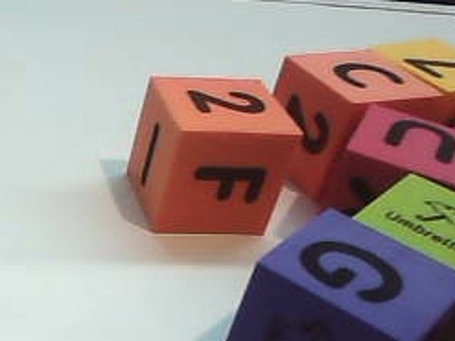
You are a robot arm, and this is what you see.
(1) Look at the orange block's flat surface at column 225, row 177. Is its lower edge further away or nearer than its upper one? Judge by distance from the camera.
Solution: Further away
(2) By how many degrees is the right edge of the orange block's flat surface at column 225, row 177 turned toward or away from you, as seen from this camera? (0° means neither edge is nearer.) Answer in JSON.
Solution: {"direction": "away", "degrees": 20}
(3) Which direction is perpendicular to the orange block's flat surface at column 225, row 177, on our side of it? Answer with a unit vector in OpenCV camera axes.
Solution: (0.30, 0.53, -0.80)
